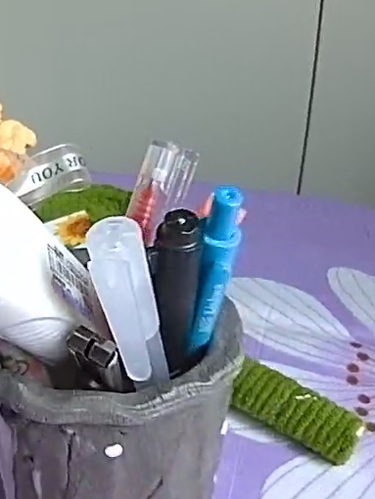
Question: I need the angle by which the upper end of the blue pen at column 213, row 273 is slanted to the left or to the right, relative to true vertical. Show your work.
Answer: Ends: upper column 229, row 186; lower column 196, row 361
Axis, lower to upper (right, down, forward): (0.13, -0.84, -0.52)
Up: (0.06, -0.87, -0.49)
Result: 4° to the right

